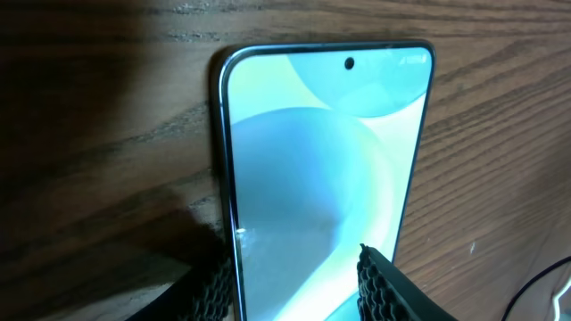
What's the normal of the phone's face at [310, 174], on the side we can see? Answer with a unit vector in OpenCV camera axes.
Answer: (0.46, 0.37, -0.81)
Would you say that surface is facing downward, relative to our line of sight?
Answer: yes
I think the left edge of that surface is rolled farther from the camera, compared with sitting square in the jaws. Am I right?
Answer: no
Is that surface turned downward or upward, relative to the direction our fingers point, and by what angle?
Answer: 2° up
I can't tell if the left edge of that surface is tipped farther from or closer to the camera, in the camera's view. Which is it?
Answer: closer
